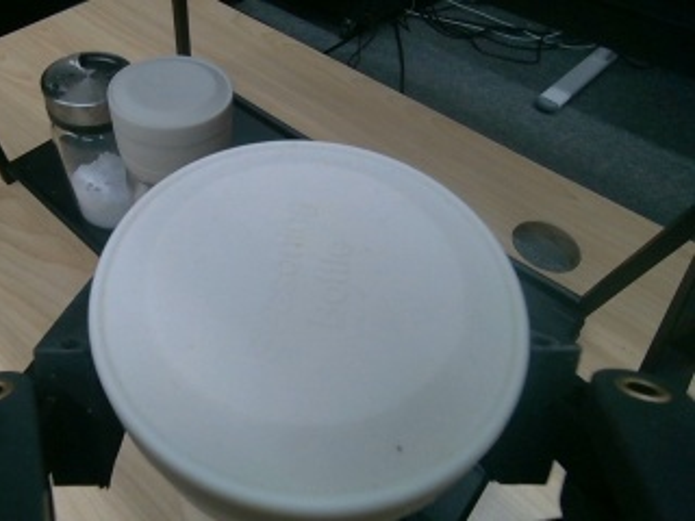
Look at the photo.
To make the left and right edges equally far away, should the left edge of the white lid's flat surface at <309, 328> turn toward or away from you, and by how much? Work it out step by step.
Normal (right, down, forward): [0.17, -0.58, -0.80]
Result: Turn it 7 deg away from me.
